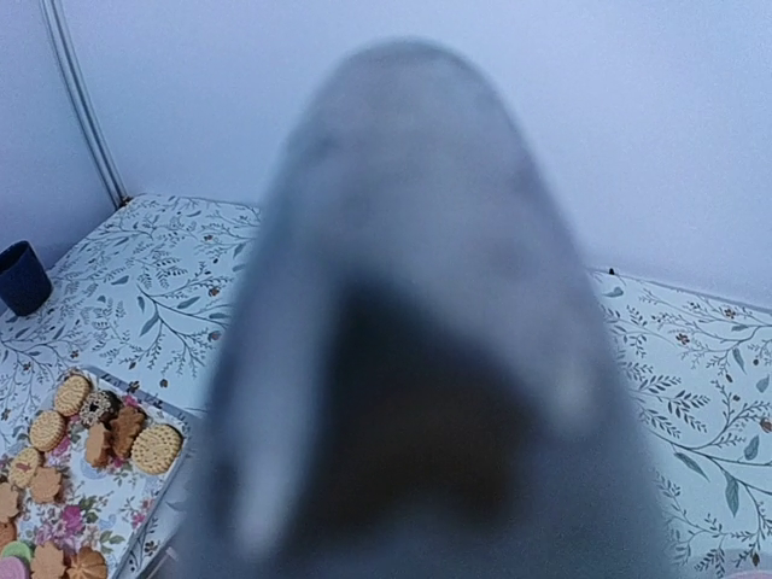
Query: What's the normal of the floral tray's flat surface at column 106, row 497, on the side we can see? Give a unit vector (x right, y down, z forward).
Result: (-0.08, -0.74, -0.66)
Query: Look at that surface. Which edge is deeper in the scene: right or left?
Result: Left
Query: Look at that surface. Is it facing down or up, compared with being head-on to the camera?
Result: Up
